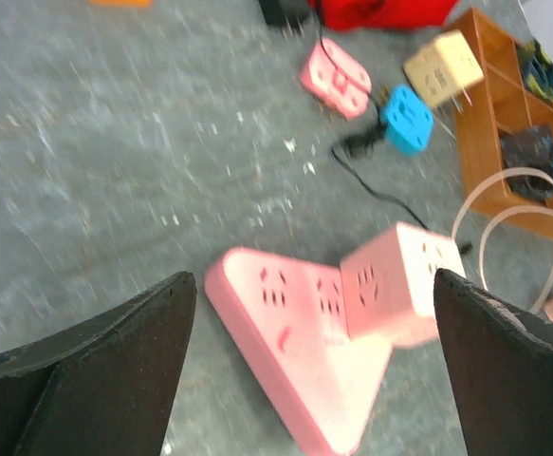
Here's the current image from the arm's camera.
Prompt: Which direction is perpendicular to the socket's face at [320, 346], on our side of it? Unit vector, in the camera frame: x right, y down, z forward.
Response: x=0.49, y=-0.46, z=-0.74

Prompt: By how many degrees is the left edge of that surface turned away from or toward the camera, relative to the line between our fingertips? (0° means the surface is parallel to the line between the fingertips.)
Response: toward by 34 degrees

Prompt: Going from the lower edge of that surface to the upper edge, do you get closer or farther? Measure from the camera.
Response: farther

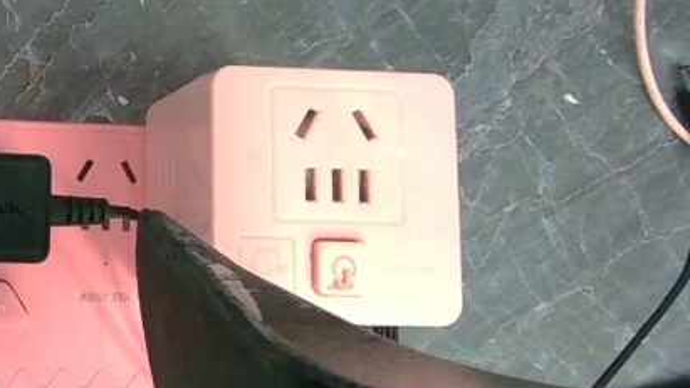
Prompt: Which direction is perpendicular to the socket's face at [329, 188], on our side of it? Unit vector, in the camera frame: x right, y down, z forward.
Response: x=0.47, y=-0.04, z=-0.88

